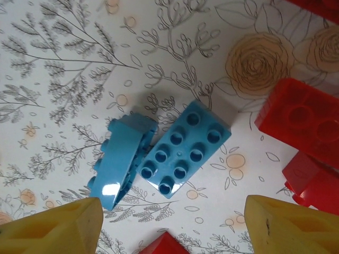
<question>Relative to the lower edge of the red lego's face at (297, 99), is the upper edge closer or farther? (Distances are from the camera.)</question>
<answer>Closer.</answer>
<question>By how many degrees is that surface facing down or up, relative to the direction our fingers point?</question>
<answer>8 degrees up.</answer>
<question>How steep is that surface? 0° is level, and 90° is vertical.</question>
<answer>5 degrees.</answer>
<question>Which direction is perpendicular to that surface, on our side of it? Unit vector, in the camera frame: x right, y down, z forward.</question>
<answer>[-0.20, 0.29, -0.94]</answer>
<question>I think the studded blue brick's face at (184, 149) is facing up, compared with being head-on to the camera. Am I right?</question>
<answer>No.</answer>
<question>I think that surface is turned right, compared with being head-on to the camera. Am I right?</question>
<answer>No.</answer>
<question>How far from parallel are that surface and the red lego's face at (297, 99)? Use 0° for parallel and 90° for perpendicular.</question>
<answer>5 degrees.</answer>
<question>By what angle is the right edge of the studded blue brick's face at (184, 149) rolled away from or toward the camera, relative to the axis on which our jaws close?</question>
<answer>13 degrees toward.</answer>
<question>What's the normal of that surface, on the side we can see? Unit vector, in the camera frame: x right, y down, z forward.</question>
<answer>[-0.23, 0.21, -0.95]</answer>
